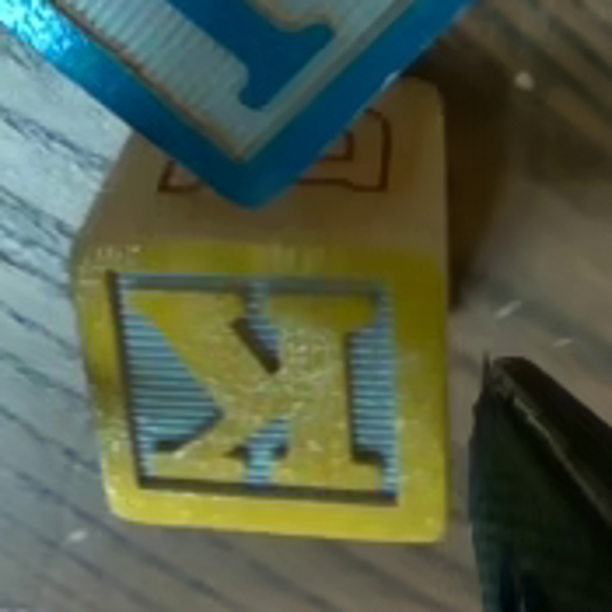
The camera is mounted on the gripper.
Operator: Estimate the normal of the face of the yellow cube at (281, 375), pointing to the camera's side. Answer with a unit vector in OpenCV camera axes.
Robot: x=-0.10, y=0.59, z=-0.80
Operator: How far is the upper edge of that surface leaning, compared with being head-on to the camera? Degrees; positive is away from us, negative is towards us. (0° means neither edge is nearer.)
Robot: -39
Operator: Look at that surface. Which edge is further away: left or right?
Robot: Left.
